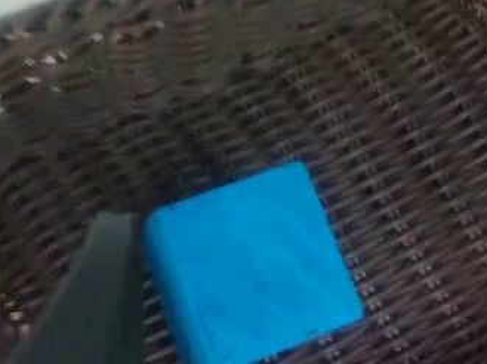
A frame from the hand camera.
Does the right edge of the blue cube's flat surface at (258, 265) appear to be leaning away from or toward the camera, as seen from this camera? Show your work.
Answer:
Normal (right, down, forward): x=0.22, y=-0.13, z=-0.97
Result: away
